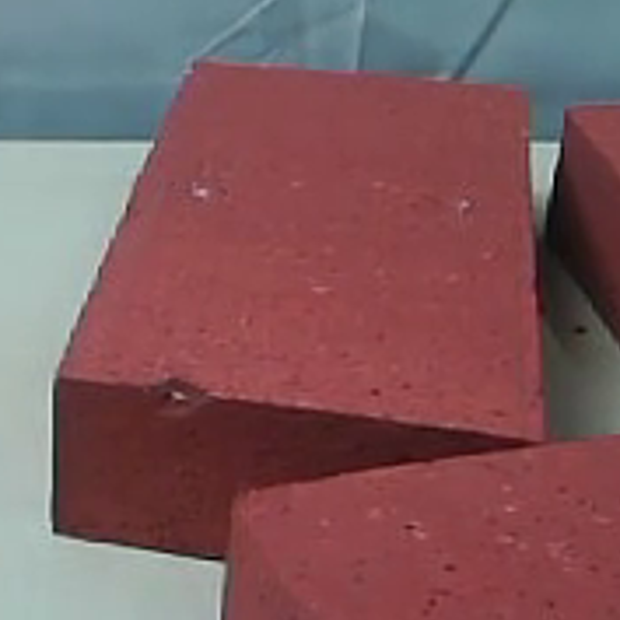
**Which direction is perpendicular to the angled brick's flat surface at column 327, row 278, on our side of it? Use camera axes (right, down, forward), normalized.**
x=0.09, y=-0.88, z=-0.46

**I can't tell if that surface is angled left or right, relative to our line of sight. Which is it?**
Right

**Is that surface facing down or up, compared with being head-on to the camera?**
Up

